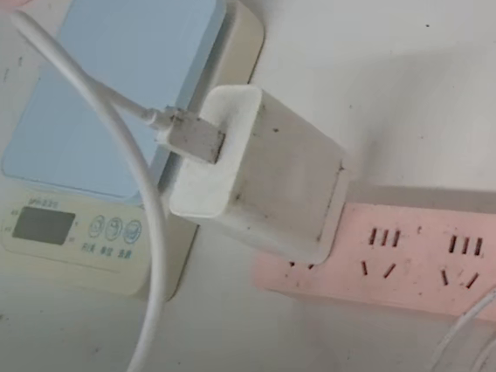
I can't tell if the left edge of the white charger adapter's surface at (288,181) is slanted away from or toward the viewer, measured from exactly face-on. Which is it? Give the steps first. Normal (right, down, forward): (0.64, 0.03, -0.77)
Result: Toward the viewer.
